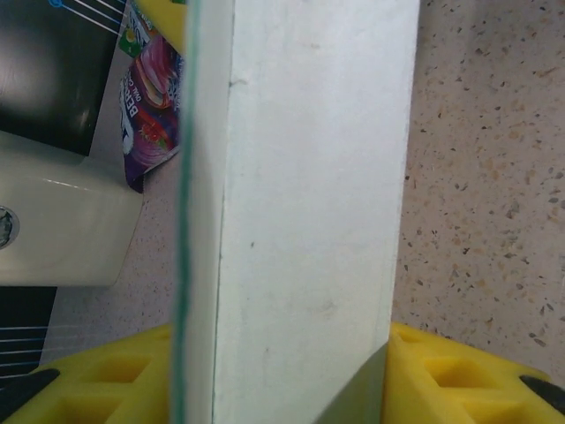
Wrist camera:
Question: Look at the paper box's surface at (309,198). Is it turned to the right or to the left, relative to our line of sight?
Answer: To the right

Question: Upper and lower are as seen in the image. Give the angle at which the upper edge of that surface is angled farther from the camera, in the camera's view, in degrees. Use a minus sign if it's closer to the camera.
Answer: -1

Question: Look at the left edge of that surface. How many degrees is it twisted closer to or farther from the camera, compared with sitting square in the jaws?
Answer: Closer to the camera by 18 degrees

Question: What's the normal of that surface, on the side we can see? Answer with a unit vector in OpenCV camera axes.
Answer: (0.29, 0.06, -0.96)

